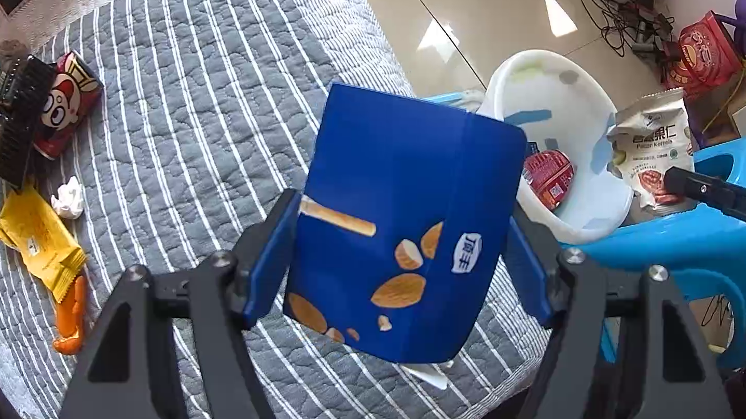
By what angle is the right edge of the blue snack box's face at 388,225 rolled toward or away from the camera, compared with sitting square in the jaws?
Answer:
17 deg toward
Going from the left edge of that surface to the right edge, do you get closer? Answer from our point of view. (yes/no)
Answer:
Yes
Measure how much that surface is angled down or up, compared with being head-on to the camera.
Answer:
9 deg down
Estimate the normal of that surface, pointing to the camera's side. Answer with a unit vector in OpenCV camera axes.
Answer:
[-0.35, 0.10, -0.93]
